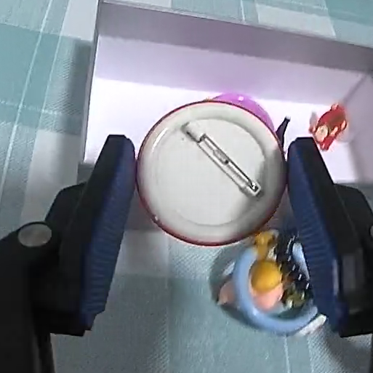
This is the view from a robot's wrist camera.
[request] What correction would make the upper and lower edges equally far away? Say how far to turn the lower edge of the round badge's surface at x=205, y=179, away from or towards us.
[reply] Turn it 8 degrees away from us
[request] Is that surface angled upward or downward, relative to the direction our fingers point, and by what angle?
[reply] 41 degrees up
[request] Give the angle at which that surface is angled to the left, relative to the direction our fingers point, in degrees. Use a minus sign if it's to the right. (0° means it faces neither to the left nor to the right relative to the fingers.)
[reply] -1
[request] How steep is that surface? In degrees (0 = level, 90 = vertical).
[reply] 24 degrees
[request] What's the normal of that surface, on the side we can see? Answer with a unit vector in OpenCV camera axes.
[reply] (-0.02, -0.12, -0.99)
